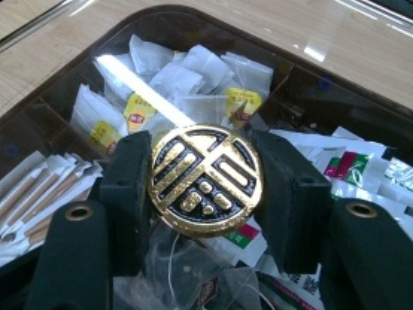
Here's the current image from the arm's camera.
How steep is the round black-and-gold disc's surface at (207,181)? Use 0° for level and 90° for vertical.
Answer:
4 deg
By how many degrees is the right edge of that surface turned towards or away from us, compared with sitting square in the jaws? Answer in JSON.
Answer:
{"direction": "towards", "degrees": 6}
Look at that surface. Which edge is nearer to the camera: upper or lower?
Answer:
lower
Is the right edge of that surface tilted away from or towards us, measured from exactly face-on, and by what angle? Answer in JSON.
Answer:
{"direction": "none", "degrees": 0}
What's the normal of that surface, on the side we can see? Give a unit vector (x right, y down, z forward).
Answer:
[-0.01, -0.42, -0.91]
